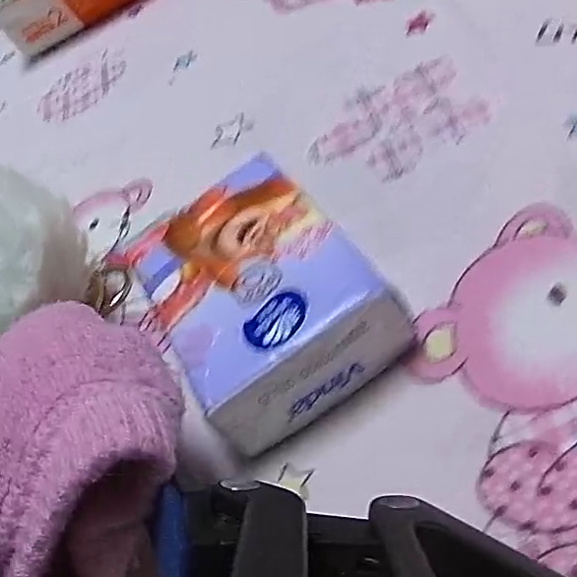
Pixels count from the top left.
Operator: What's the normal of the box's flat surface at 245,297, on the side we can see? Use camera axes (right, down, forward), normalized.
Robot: [-0.35, -0.60, -0.72]
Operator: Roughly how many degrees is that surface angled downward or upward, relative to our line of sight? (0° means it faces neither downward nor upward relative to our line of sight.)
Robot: up by 40°
